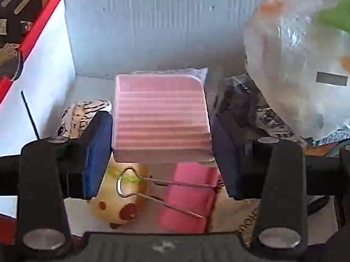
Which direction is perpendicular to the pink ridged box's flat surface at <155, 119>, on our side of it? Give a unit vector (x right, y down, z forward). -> [-0.03, -0.67, -0.74]
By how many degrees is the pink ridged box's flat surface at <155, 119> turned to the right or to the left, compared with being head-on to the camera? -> left by 5 degrees
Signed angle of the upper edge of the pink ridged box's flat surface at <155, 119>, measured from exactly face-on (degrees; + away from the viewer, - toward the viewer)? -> 44
